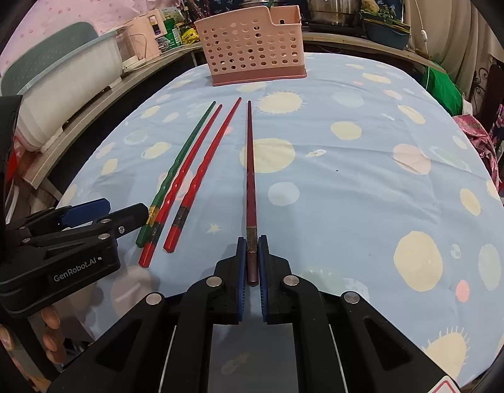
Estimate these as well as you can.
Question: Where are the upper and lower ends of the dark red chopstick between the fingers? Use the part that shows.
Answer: <249, 100> and <253, 286>

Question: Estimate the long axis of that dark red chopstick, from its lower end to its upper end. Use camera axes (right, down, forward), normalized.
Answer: [-0.02, -0.76, 0.65]

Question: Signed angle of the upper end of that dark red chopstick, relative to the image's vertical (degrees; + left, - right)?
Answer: 1

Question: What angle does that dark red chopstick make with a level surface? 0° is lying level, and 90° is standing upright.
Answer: 3 deg

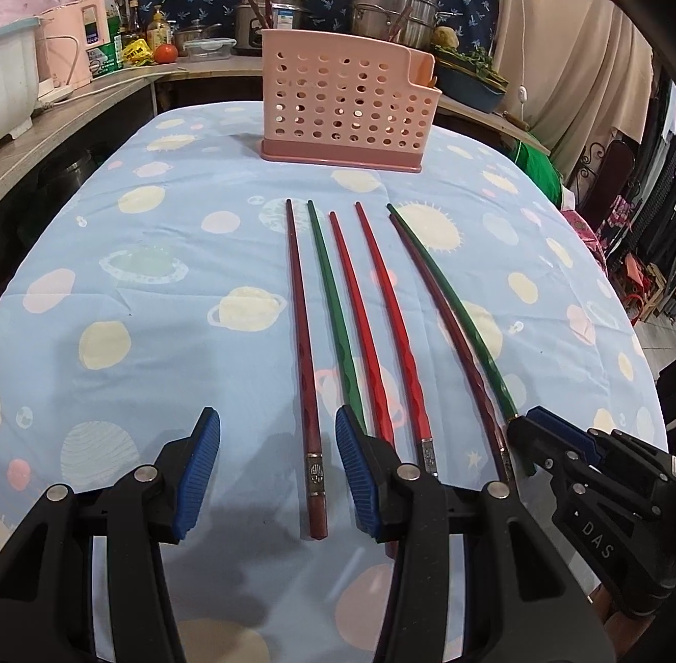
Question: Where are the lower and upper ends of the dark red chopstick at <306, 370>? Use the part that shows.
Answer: <318, 539> and <287, 199>

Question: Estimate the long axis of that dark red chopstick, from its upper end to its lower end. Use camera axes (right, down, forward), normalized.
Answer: [0.14, 0.83, -0.54]

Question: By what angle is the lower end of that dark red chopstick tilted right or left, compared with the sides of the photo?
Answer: 5 deg right

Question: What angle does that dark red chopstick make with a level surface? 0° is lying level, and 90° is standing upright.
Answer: 0 deg

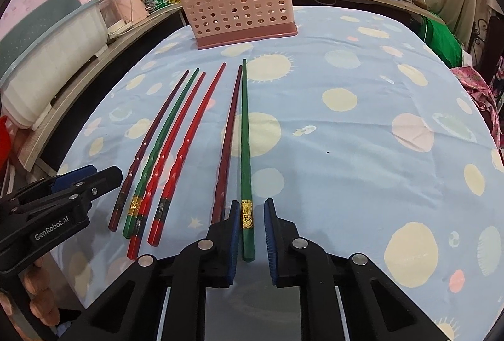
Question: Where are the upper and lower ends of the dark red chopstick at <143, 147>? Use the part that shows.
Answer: <188, 70> and <111, 231>

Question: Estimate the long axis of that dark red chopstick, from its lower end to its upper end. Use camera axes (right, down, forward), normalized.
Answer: [0.14, -0.87, 0.48]

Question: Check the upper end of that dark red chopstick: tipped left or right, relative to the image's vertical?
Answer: right

